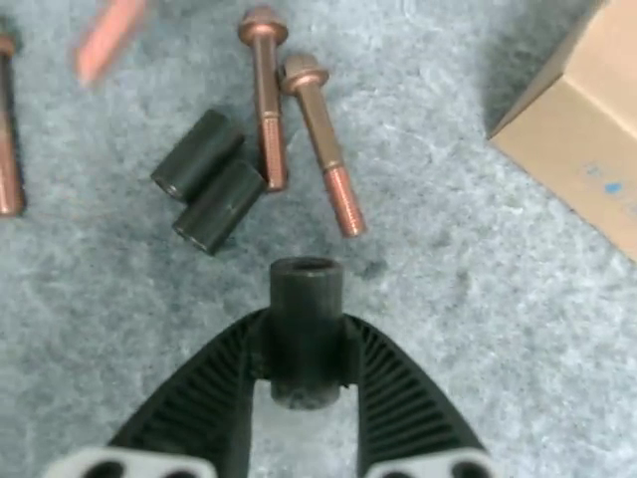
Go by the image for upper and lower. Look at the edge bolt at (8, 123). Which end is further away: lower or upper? Upper
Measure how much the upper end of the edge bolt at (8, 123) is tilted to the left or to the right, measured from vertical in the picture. 2° left
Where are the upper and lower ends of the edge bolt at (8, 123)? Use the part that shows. (6, 25) and (12, 216)
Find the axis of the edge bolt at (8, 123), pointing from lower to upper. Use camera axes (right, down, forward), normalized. x=-0.18, y=-0.97, z=0.19
